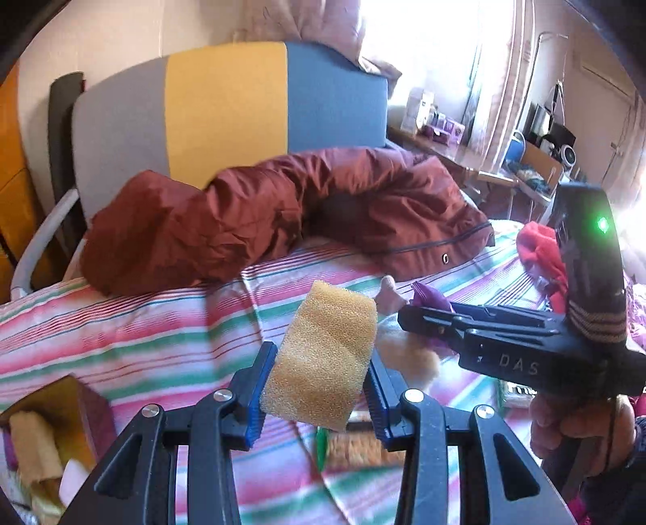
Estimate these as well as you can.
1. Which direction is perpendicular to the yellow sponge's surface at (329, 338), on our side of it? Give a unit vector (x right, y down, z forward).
[0.14, -0.65, -0.75]
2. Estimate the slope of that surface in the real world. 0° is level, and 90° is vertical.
6 deg
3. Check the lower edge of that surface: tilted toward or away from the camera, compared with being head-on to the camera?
toward
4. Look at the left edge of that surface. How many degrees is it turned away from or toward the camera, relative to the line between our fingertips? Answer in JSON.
{"direction": "toward", "degrees": 6}
